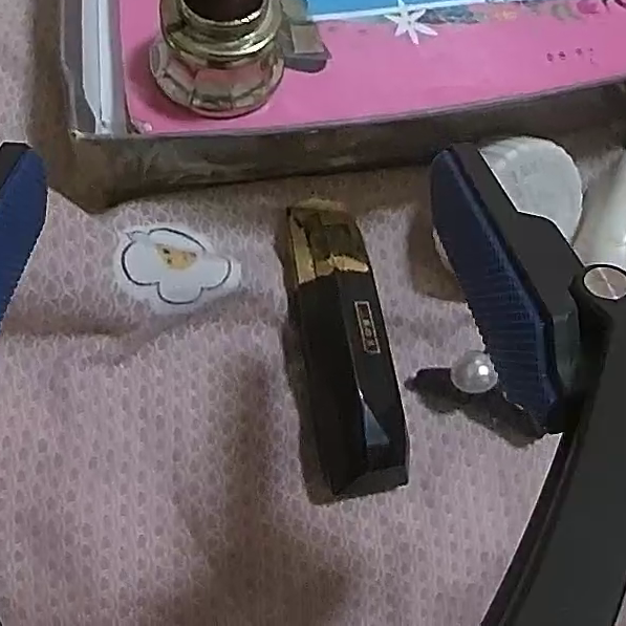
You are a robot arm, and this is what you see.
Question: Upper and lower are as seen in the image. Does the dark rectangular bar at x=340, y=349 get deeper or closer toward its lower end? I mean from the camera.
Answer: closer

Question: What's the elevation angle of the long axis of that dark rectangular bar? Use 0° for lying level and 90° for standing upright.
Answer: 9 degrees

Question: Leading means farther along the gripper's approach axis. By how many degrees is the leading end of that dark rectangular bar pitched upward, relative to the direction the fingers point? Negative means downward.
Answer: 26

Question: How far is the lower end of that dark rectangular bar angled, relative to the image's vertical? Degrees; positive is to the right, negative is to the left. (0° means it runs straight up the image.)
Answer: 10

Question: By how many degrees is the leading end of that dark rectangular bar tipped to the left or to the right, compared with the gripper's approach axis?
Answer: 6 degrees to the left

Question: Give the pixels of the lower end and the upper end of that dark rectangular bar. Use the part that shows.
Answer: x=365, y=496 and x=313, y=199

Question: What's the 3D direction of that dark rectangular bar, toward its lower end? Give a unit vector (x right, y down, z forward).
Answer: x=0.15, y=0.94, z=-0.31

